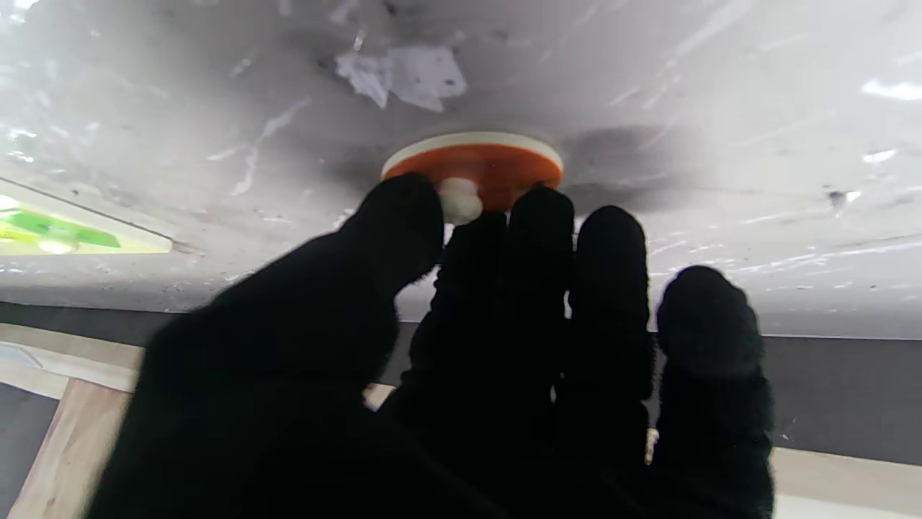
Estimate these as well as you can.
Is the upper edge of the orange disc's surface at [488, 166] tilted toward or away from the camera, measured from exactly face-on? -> Toward the camera
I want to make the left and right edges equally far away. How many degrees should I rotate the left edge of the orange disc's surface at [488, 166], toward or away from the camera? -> Turn it 4 degrees toward the camera
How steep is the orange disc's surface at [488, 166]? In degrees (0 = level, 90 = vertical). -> 3 degrees
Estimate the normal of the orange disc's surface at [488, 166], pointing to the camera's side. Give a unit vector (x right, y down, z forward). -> [-0.06, 0.94, -0.33]
